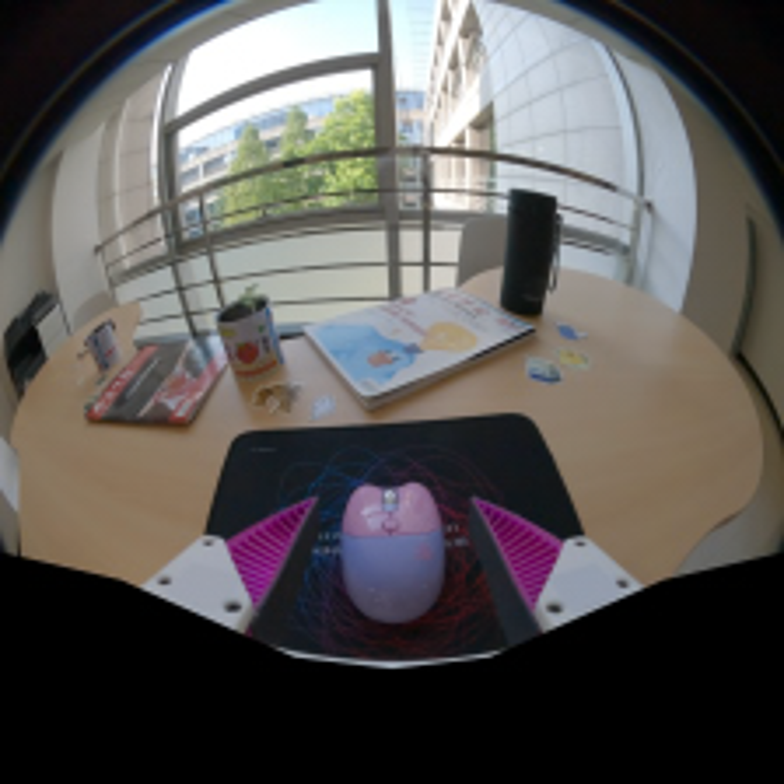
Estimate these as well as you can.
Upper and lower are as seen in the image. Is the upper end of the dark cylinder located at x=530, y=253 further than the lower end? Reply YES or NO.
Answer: NO
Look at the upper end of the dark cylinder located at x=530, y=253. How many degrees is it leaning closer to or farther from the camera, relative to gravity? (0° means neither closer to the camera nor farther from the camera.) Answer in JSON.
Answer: {"direction": "farther", "degrees": 2}
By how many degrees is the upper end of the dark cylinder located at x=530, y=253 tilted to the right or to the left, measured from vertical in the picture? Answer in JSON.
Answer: {"direction": "right", "degrees": 8}
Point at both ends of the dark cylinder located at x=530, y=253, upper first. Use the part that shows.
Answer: x=536, y=193 and x=520, y=314
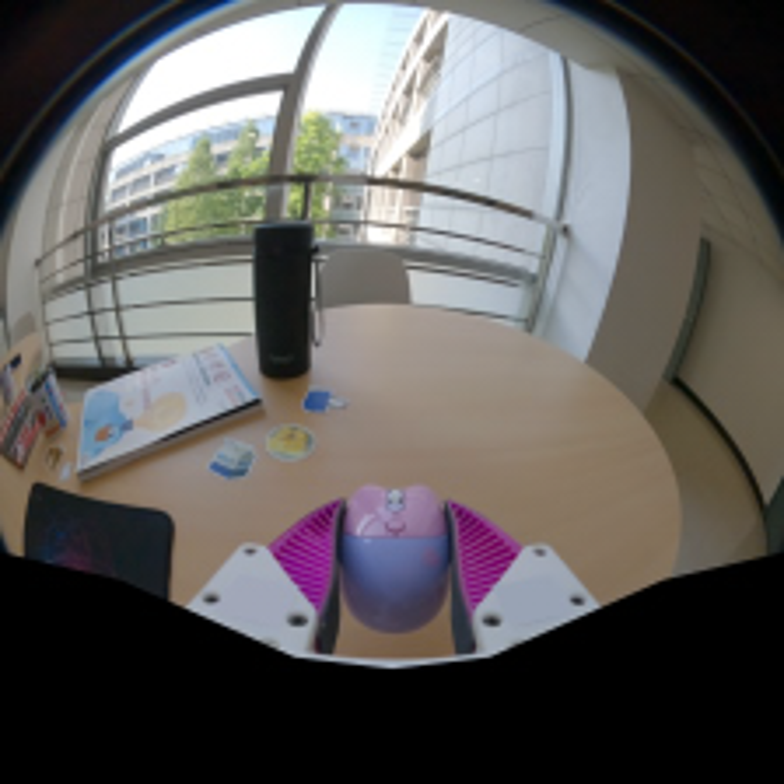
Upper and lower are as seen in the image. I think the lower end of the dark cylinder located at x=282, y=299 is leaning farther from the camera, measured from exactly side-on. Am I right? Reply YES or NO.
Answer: YES
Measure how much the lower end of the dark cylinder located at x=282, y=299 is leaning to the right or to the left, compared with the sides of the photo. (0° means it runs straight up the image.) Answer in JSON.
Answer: {"direction": "right", "degrees": 1}
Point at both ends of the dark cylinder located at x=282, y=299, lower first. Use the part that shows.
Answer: x=285, y=377 and x=283, y=222
